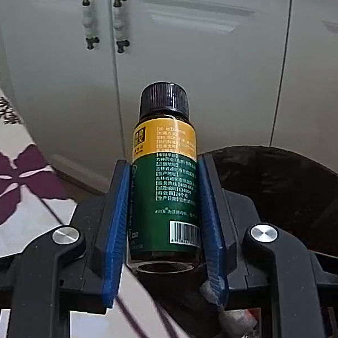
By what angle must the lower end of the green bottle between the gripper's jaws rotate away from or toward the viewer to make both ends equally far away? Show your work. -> Ends: lower (162, 271); upper (165, 81)
Axis, upper to lower (right, down, forward): [-0.01, 0.87, -0.50]
Result: turn it away from the viewer by 31°
